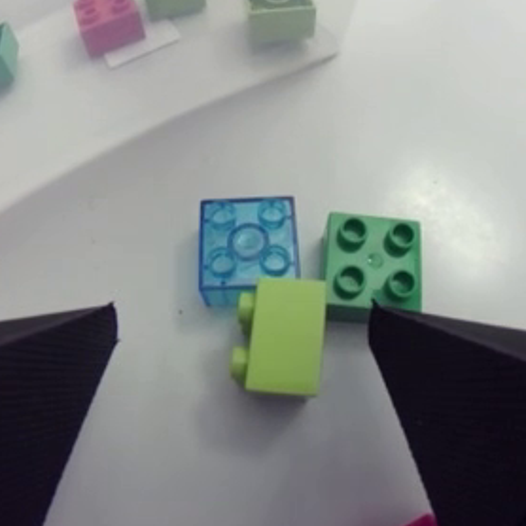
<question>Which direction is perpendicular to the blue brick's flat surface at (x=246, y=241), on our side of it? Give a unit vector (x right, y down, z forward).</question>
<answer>[0.00, -0.33, -0.95]</answer>
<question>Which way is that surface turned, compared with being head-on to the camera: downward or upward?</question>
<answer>Upward</answer>
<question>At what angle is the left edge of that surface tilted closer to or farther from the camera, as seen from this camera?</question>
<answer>2° farther from the camera</answer>
